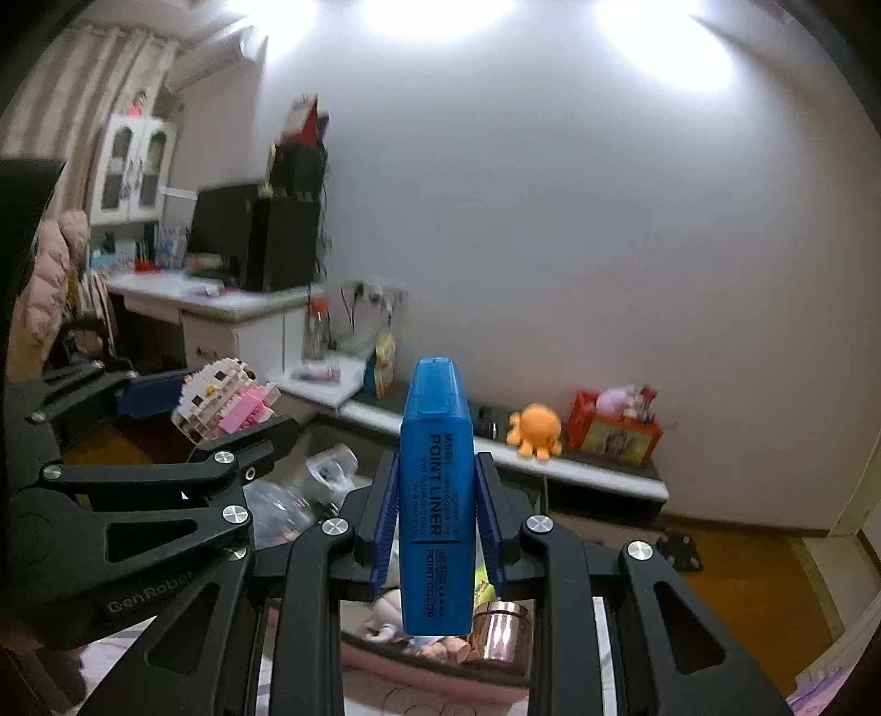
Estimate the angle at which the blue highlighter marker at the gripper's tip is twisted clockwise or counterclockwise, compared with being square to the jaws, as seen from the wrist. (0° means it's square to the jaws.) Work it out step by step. Ends: upper (437,357); lower (436,635)
Axis, lower to upper (right, down, forward): x=0.00, y=-0.87, z=0.50
Fingers: x=-0.02, y=-0.20, z=0.98
Result: 0 deg
